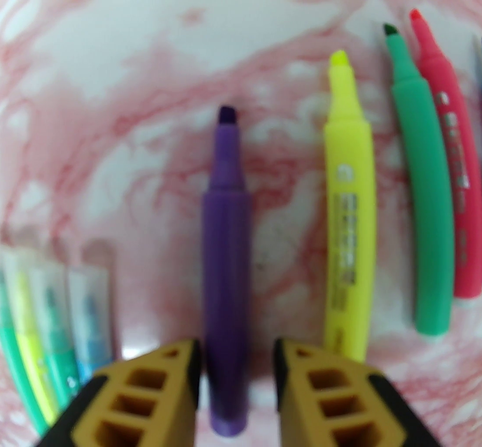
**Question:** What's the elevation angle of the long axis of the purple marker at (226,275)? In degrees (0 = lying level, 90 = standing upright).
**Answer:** 2 deg

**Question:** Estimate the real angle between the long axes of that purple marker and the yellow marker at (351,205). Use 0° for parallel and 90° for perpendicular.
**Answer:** 1 deg

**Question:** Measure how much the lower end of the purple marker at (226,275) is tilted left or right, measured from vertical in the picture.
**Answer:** 0 deg

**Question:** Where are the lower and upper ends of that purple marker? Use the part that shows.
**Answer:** (229,436) and (226,106)

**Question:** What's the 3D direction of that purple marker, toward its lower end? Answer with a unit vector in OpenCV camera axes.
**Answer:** [0.00, 1.00, 0.06]

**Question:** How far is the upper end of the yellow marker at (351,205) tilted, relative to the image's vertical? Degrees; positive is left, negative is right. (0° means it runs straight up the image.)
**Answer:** 1

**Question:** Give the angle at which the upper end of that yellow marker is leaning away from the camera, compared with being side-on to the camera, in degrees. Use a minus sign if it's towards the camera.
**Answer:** -1

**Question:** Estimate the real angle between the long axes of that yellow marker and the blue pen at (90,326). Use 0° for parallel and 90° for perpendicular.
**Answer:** 8 deg

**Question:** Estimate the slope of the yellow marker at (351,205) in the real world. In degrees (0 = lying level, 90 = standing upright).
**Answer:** 3 deg

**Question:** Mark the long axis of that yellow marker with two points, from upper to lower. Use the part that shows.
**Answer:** (336,50) and (341,361)

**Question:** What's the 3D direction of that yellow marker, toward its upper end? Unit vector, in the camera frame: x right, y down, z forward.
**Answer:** [-0.02, -1.00, -0.06]

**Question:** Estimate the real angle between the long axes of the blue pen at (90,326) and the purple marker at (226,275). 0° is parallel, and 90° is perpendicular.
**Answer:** 8 deg

